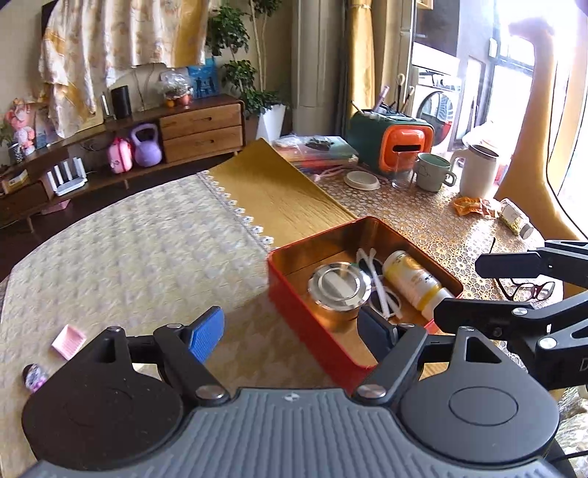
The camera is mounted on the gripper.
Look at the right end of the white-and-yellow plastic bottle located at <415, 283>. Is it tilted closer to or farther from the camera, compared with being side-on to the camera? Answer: closer to the camera
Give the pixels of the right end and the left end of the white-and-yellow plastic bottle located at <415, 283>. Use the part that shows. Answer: <441, 310> and <388, 257>
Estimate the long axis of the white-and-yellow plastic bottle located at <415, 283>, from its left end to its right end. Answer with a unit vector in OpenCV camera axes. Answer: (0.46, 0.57, -0.68)
